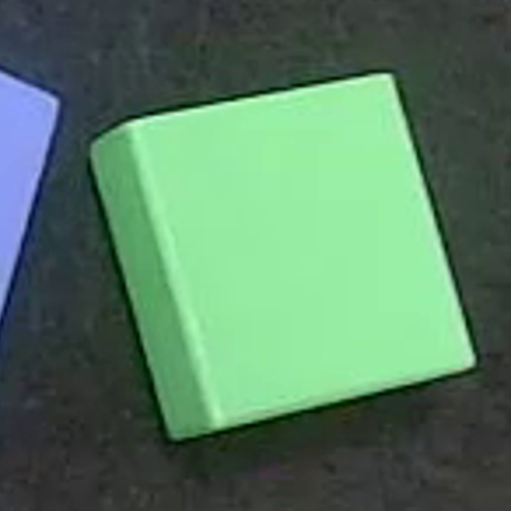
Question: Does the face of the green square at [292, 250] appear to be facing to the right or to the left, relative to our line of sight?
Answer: to the right

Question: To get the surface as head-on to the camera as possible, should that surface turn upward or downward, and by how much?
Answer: turn it 17 degrees downward

